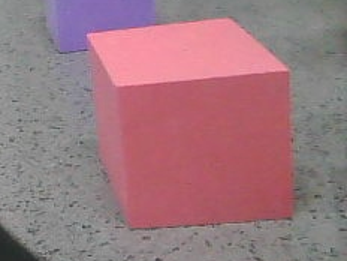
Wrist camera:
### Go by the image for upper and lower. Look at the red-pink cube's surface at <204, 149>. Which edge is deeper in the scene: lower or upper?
lower

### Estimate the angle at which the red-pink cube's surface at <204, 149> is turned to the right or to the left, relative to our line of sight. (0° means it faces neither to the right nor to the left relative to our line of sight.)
18° right

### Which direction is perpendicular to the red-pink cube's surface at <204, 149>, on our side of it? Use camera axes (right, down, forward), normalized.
(0.24, 0.43, -0.87)

